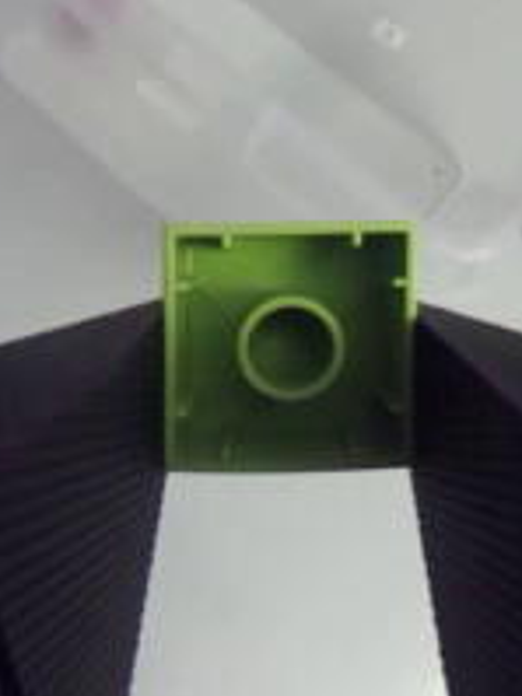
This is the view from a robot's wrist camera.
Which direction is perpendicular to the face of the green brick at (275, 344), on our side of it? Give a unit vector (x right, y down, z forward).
[0.04, 0.04, -1.00]
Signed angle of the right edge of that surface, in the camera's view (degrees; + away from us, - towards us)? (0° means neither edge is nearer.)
3
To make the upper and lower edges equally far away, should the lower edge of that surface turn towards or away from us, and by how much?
turn it towards us by 2°
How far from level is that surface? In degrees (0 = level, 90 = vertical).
20°
